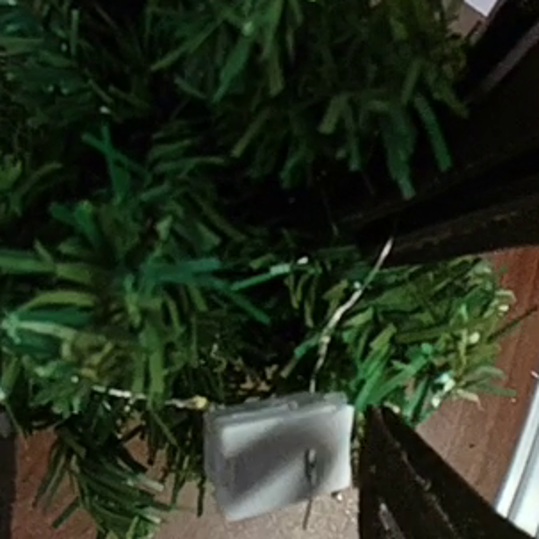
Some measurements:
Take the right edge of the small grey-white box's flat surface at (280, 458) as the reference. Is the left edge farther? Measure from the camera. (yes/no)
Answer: no
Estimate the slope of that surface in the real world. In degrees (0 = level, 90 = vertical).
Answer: 25°
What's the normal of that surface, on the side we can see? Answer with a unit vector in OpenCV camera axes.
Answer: (0.29, -0.03, -0.96)
